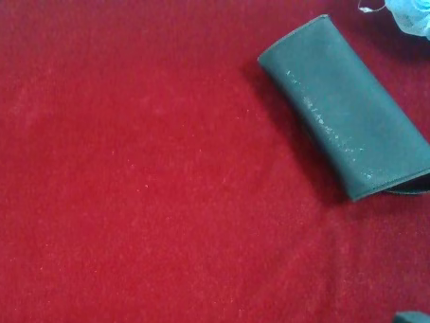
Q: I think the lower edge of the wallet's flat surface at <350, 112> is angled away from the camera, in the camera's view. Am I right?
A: Nope
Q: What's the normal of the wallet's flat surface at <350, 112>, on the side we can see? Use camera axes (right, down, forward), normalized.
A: x=-0.11, y=-0.57, z=-0.82
